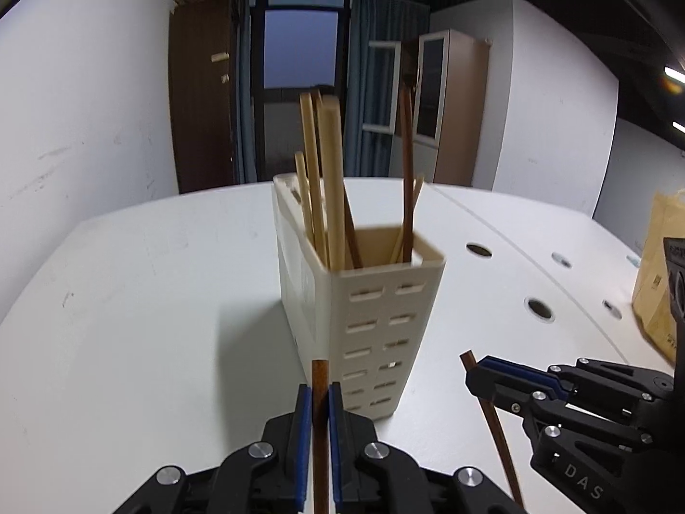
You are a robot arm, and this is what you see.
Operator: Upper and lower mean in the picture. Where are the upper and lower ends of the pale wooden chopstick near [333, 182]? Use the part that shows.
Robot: [327, 96] and [339, 270]
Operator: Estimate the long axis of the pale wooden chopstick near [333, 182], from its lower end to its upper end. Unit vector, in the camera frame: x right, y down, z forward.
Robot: x=-0.02, y=-0.65, z=-0.76
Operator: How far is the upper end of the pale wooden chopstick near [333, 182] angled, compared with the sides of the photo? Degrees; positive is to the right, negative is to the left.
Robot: -4
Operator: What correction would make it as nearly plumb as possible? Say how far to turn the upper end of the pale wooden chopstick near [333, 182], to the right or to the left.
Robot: Turn it to the right by 5 deg
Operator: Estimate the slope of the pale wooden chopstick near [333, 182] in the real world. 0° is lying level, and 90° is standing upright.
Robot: 70 deg
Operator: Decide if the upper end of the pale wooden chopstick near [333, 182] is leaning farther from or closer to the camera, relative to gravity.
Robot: Closer to the camera
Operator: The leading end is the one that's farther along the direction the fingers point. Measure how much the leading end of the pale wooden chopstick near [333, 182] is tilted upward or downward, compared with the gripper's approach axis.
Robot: Downward by 43 deg
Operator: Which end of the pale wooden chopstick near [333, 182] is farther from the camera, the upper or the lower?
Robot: The lower end
